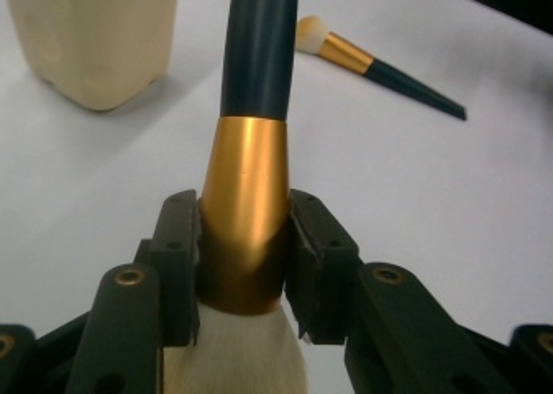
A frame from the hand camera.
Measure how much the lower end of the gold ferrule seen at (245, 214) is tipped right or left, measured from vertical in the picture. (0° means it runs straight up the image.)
Left by 3°
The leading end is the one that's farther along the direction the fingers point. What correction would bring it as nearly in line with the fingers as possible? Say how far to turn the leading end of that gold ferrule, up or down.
Turn it down by 74°
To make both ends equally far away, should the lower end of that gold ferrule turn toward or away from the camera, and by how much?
Turn it toward the camera by 5°
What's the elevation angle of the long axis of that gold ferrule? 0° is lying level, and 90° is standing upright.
36°
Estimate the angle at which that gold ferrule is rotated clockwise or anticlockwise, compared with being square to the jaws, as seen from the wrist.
Clockwise by 3°
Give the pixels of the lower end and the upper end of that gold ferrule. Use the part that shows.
(240, 314) and (251, 117)
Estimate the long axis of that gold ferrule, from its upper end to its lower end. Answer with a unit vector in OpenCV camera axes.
x=-0.06, y=1.00, z=0.03
